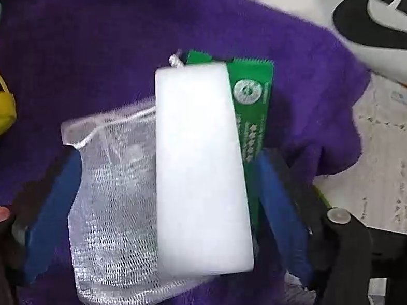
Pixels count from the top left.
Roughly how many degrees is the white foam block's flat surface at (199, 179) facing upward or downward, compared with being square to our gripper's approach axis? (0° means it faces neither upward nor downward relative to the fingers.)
43° up
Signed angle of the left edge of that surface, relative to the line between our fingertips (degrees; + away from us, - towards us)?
9
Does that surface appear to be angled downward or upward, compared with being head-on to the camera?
up
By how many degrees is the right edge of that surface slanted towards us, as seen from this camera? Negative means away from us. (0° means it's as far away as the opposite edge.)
4
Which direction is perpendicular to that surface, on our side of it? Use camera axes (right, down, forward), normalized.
[-0.06, -0.23, -0.97]
